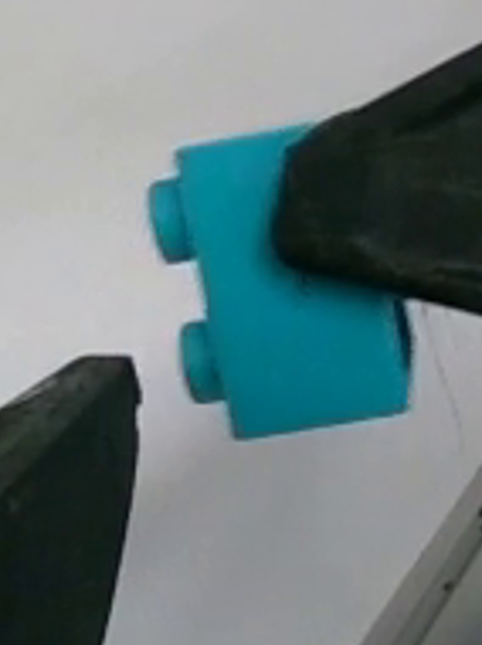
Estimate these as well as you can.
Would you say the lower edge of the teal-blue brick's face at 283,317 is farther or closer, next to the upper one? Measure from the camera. farther
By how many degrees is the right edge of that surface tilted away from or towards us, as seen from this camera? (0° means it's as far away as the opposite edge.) 8° towards
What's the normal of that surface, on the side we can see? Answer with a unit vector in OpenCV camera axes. x=-0.17, y=0.16, z=-0.97
